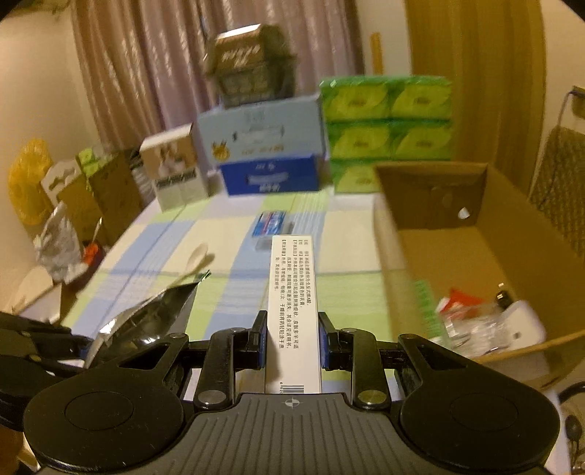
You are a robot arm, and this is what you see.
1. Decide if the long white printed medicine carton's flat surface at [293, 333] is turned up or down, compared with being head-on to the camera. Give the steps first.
Normal (right, down, forward): (-0.02, -0.67, -0.74)
Result: Up.
